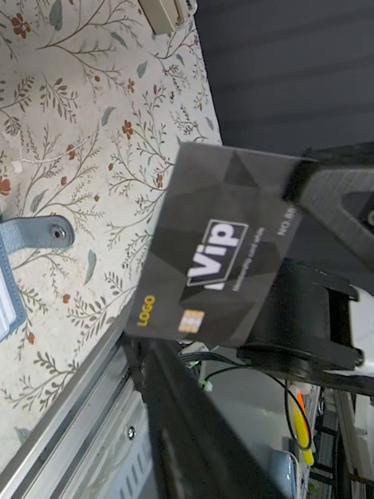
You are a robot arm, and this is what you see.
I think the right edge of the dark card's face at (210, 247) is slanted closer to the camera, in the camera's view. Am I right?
no
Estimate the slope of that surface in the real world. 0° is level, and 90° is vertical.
55°
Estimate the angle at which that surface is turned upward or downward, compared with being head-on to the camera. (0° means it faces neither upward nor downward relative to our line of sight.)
down by 37°
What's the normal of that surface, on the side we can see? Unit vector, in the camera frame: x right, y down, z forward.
[0.28, 0.57, -0.77]
